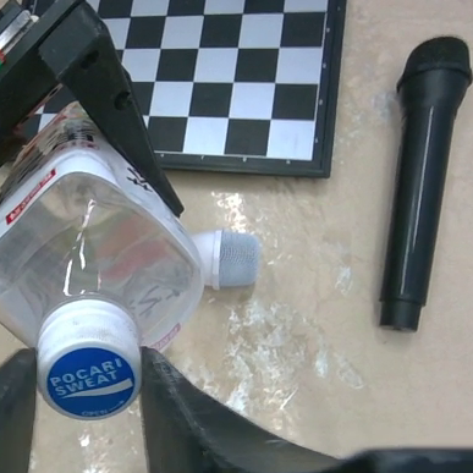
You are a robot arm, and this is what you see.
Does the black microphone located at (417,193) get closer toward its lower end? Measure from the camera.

Yes

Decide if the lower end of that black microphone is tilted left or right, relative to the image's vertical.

Left

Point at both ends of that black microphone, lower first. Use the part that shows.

(396,329) and (442,37)

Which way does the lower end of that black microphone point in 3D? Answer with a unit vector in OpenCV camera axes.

x=-0.16, y=0.95, z=-0.27

